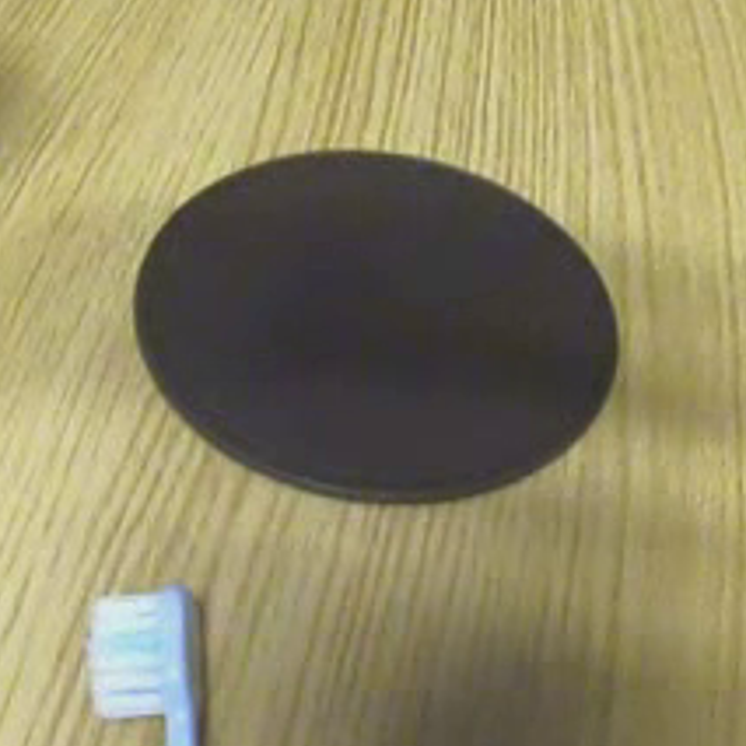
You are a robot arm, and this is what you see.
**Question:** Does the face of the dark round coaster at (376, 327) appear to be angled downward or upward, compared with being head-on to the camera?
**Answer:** Up.

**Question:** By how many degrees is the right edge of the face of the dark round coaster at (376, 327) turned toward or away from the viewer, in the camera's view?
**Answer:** Away by 9°.

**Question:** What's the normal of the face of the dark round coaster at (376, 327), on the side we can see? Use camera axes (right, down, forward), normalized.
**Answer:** [0.11, -0.61, -0.79]

